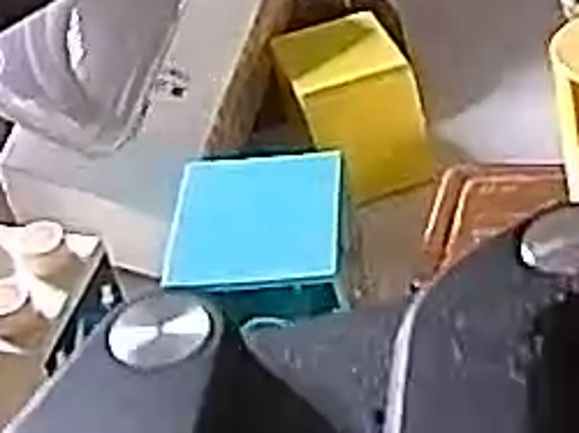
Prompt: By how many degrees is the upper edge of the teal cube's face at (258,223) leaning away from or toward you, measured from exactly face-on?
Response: away from me by 52°

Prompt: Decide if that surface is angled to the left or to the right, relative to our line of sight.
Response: to the left

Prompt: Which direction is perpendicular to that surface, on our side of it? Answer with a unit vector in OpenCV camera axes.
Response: [-0.23, -0.77, -0.60]

